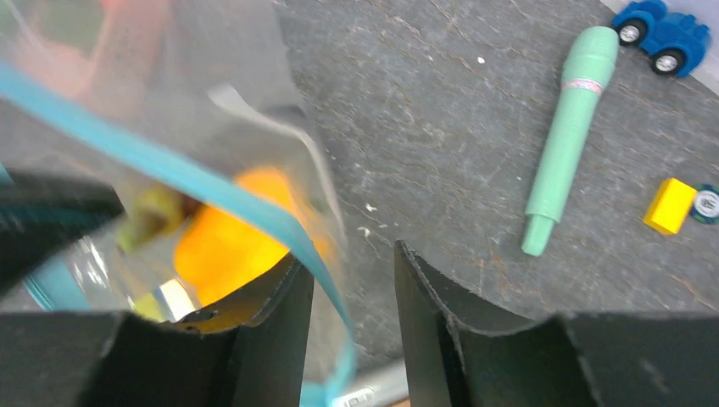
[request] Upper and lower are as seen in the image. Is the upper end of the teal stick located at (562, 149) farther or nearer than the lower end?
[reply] Farther.
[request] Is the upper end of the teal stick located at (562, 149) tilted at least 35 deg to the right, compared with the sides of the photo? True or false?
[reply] False.
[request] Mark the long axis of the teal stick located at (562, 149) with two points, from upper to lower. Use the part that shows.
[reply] (599, 26) and (530, 255)
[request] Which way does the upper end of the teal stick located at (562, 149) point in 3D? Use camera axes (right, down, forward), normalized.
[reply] (0.33, -0.94, 0.10)
